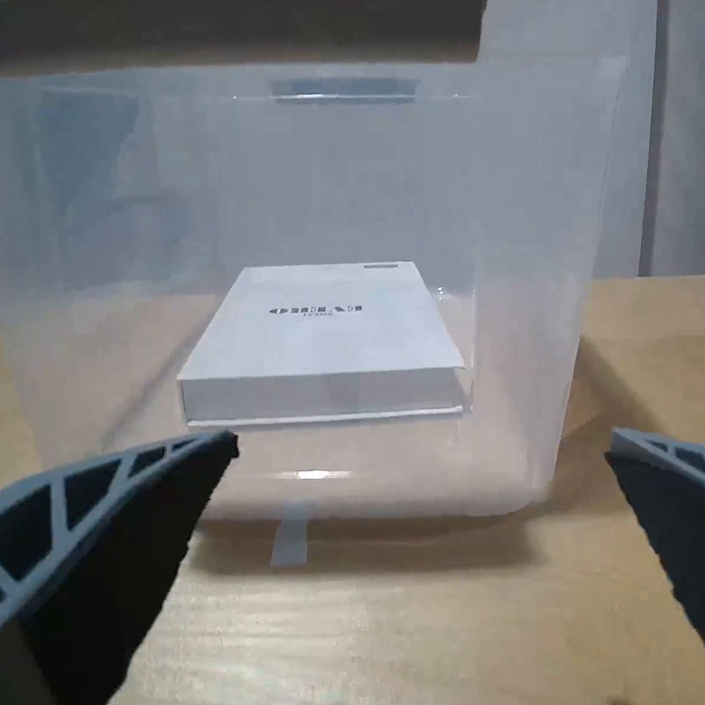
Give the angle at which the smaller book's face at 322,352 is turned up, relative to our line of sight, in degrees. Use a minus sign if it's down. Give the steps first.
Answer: Normal (right, down, forward): (-0.08, 0.44, -0.90)
Result: -26
